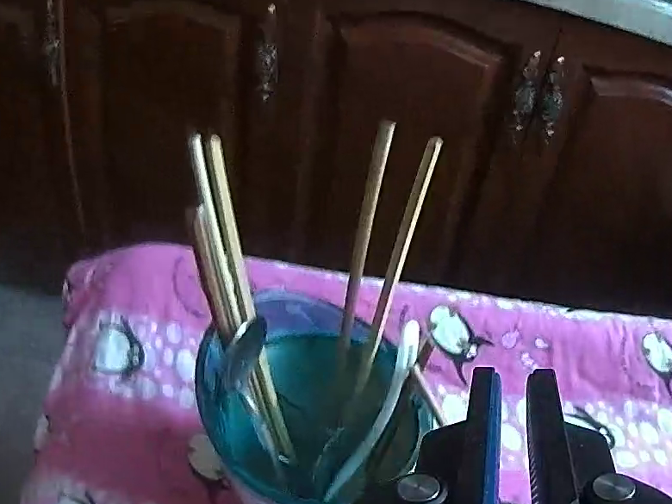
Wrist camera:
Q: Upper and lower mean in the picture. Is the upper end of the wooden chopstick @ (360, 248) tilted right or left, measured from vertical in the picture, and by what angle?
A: 11 degrees right
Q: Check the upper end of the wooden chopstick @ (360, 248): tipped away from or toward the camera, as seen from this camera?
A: toward the camera
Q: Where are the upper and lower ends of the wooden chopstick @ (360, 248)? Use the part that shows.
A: (388, 120) and (339, 376)
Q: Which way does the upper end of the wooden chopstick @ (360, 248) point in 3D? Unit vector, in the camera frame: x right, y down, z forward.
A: x=0.17, y=-0.95, z=-0.25
